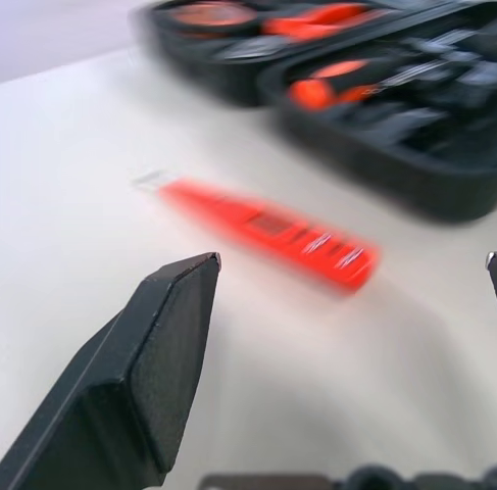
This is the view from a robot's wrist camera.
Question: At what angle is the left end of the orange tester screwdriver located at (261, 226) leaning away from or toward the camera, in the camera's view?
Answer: Away by 38 degrees

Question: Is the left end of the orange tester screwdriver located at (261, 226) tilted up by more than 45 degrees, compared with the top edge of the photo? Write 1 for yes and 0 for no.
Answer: 0

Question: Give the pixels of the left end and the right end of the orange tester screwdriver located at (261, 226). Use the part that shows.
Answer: (139, 177) and (373, 272)

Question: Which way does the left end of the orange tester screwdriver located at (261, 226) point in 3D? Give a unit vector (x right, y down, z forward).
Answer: [-0.75, -0.34, 0.57]

